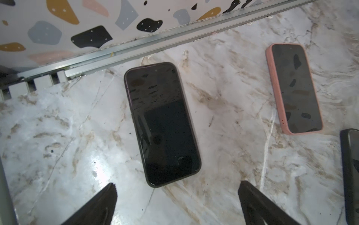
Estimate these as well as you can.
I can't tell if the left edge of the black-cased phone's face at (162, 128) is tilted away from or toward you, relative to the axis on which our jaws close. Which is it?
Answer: Toward me.
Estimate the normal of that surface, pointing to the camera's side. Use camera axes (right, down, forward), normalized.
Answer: (0.18, -0.21, -0.96)
